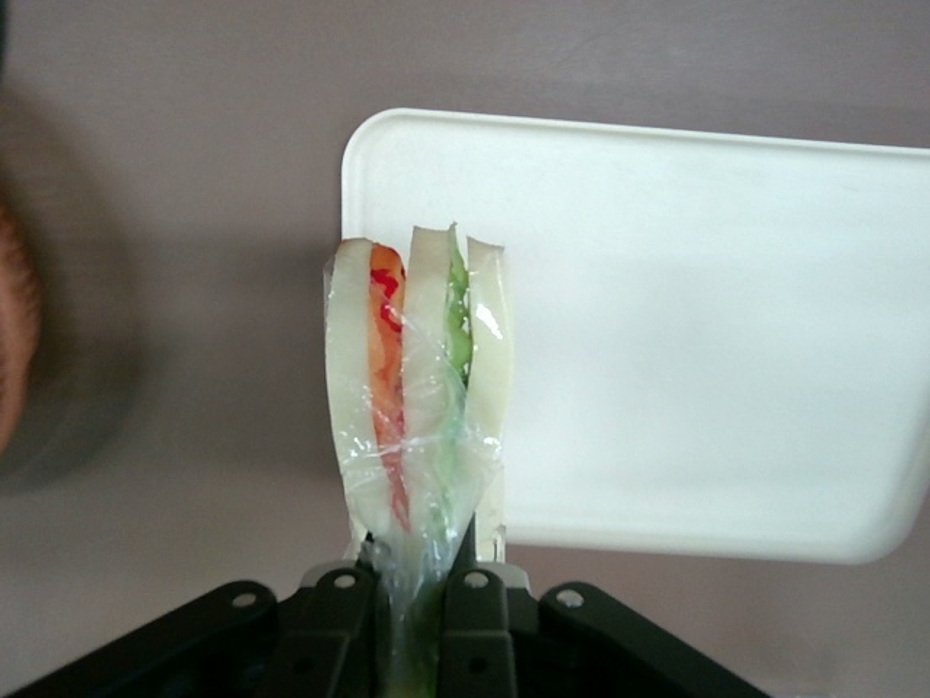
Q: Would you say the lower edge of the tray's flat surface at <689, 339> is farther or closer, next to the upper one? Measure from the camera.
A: Farther.
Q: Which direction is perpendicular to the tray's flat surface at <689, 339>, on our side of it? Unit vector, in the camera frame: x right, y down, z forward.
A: [-0.02, 0.33, -0.94]
